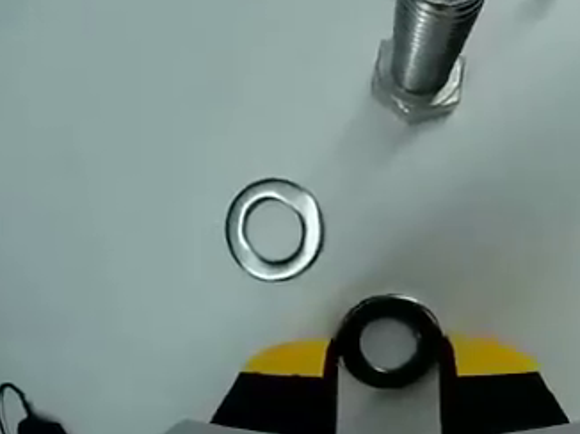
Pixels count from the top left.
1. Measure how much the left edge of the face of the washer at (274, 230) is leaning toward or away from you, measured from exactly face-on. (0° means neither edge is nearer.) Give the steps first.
Normal (right, down, forward): x=-0.24, y=0.00, z=-0.97
Result: Away from me by 16°.
